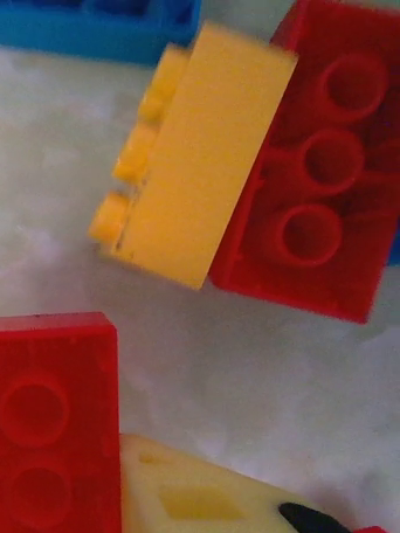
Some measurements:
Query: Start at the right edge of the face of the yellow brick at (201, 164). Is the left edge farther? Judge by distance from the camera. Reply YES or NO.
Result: NO
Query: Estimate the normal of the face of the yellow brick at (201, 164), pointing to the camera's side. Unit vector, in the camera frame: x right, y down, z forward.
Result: x=0.29, y=0.02, z=-0.96
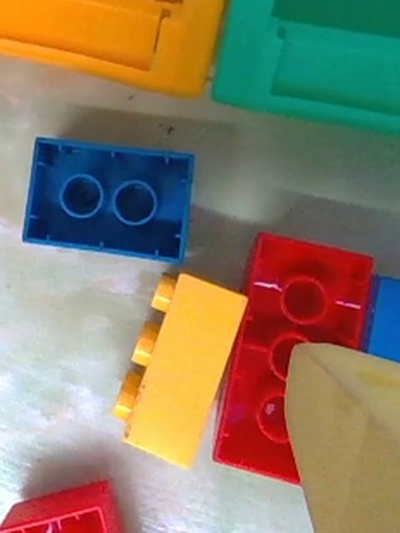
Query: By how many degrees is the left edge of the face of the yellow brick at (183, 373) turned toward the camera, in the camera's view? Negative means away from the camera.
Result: 1
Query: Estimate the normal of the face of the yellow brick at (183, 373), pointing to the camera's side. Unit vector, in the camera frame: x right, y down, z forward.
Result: x=0.04, y=0.07, z=-1.00
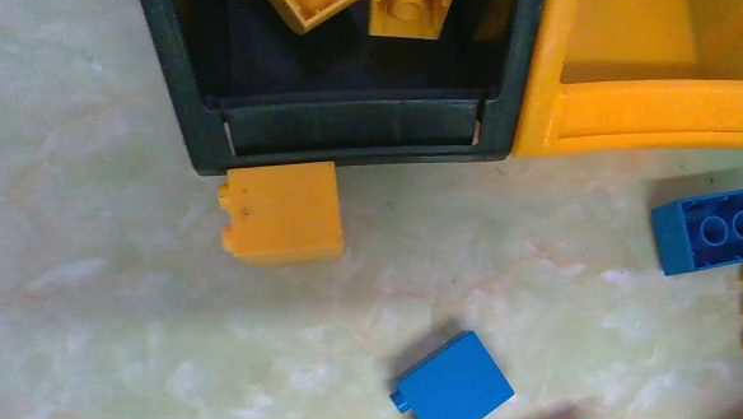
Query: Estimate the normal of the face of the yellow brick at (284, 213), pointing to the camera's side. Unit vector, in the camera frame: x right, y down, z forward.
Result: x=0.08, y=-0.23, z=-0.97
